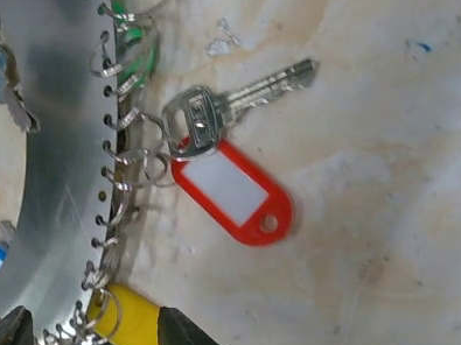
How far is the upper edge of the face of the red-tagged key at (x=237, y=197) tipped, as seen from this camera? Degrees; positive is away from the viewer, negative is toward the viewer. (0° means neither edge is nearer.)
3
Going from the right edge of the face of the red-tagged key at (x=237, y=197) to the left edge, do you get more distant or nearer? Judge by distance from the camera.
more distant
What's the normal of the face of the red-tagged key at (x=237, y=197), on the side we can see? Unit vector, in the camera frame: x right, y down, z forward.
x=-0.35, y=-0.10, z=-0.93
